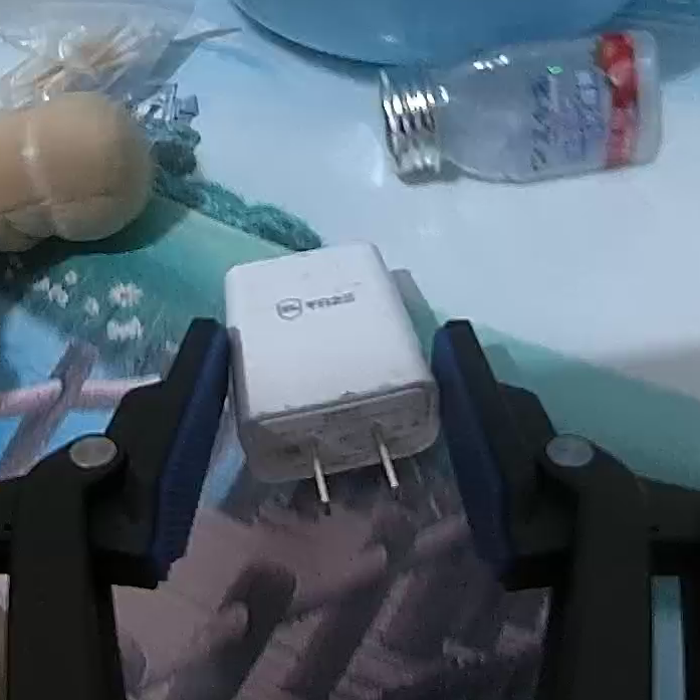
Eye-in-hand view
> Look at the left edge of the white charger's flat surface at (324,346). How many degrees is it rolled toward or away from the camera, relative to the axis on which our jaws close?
7° away
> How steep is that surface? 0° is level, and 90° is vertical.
11°
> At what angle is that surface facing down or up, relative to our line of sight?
36° up
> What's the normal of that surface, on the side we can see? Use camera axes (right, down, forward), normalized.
(-0.10, -0.58, -0.81)
